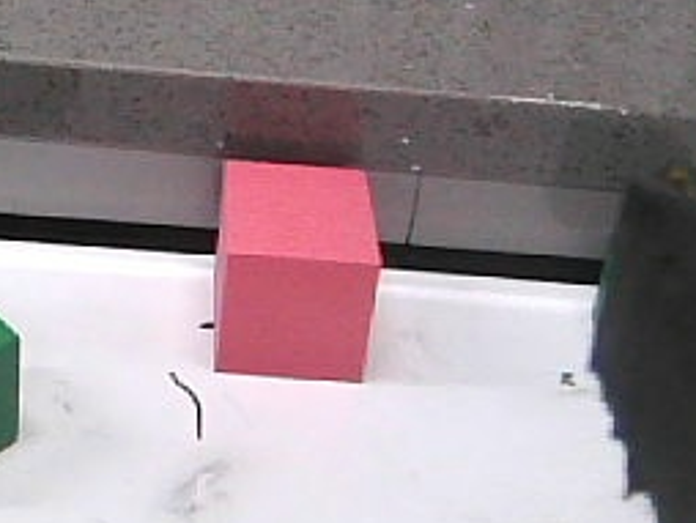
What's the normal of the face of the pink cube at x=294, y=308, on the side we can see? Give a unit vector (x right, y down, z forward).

(0.06, 0.65, -0.76)

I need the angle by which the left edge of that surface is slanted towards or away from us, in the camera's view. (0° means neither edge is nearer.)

2 deg towards

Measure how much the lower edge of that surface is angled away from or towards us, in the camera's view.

42 deg away

